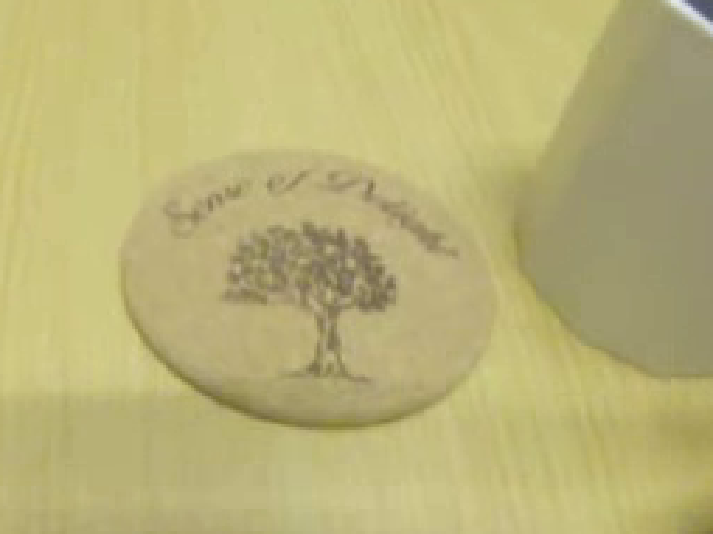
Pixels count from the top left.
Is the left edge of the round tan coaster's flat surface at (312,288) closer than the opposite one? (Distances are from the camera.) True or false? True
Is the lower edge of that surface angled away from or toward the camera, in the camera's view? Toward the camera
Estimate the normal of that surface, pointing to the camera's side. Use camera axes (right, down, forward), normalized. (0.22, -0.62, -0.75)
